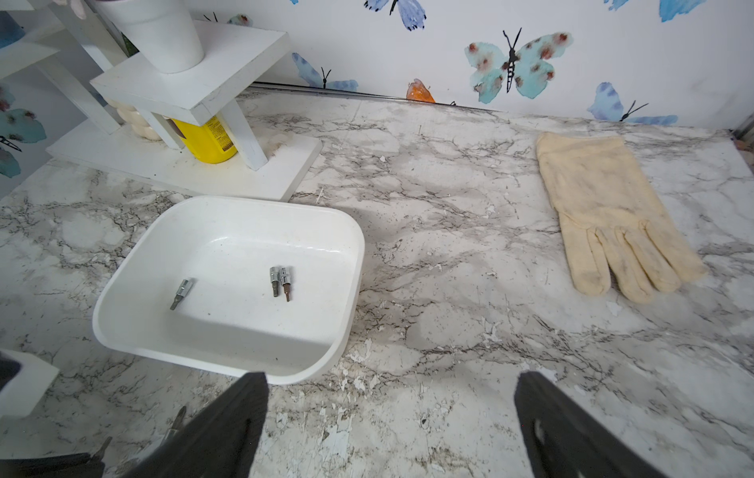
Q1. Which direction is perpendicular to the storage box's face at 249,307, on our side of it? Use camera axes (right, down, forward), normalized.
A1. (-0.09, -0.53, -0.84)

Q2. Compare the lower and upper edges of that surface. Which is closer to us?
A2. The lower edge

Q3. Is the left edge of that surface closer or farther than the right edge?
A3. Farther

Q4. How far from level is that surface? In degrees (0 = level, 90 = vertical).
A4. 1 degree

